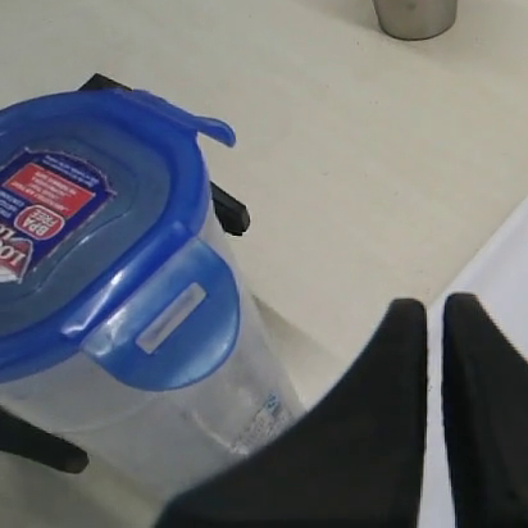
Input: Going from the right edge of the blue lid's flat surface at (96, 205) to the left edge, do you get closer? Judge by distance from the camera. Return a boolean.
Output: false
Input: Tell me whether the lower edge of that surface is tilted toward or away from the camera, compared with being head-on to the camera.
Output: toward
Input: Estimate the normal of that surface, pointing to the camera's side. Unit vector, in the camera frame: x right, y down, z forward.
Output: x=-0.23, y=-0.55, z=-0.80
